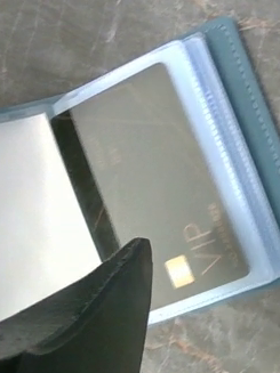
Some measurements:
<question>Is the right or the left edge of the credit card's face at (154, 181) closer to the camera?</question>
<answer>right</answer>
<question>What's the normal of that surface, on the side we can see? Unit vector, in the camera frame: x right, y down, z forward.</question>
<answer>x=-0.40, y=0.04, z=-0.92</answer>
